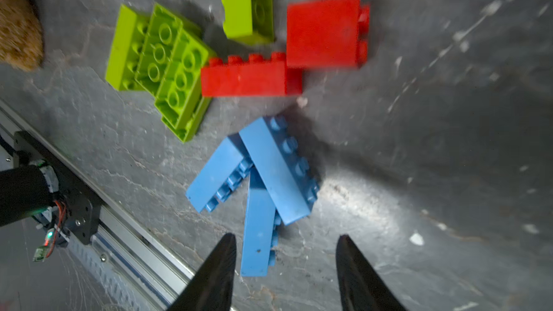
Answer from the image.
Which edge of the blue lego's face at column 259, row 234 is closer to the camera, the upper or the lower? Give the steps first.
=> Normal (right, down, forward): x=-0.08, y=0.36, z=-0.93
Result: the upper edge
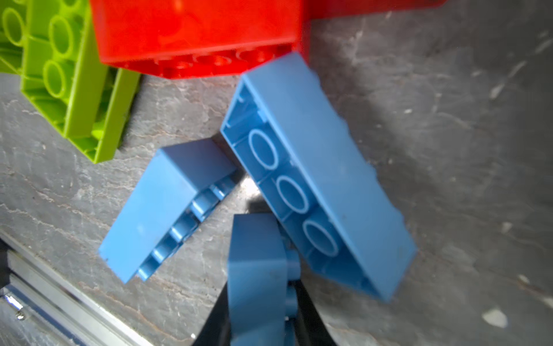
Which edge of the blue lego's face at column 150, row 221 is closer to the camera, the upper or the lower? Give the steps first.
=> Normal (right, down, forward): x=-0.22, y=0.26, z=-0.94
Result: the upper edge
